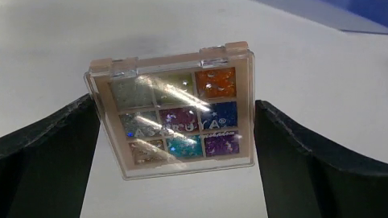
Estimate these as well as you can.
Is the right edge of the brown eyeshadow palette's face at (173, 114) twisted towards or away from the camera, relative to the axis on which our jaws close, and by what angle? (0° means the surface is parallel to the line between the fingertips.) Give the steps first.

Normal (right, down, forward): x=0.07, y=0.62, z=-0.78
Line between the fingertips: x=1.00, y=0.01, z=0.01
Result: 4 degrees away from the camera.

